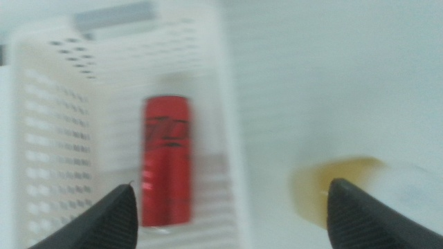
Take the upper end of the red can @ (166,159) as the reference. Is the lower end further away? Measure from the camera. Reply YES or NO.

NO

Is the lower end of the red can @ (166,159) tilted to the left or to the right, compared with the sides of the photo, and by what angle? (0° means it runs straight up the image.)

0°

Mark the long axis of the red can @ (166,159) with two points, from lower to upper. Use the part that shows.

(166,225) and (166,96)

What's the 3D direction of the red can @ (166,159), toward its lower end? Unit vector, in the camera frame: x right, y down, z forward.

(0.05, 0.95, -0.29)

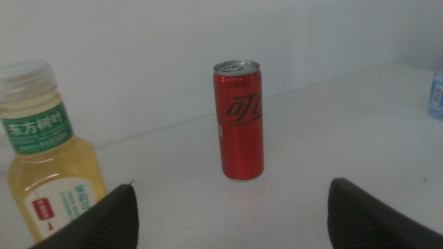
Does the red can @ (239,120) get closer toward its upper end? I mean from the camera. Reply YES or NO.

YES

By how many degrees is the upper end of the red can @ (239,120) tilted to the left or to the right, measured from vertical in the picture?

Left by 5°

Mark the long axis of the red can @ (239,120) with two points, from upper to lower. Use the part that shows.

(234,60) and (244,180)

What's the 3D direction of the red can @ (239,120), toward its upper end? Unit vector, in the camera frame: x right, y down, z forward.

(-0.11, -0.85, -0.52)

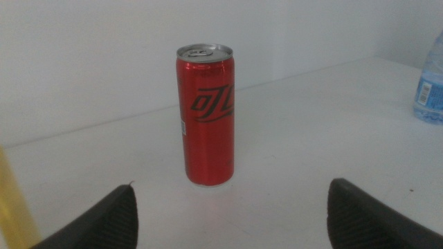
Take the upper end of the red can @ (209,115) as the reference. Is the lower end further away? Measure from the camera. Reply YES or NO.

YES

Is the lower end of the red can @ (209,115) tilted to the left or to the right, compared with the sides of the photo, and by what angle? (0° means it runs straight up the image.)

Right by 2°

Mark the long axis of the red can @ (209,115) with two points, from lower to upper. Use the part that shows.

(211,185) and (207,44)

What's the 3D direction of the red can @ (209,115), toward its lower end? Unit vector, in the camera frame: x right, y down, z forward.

(0.00, 0.83, 0.55)

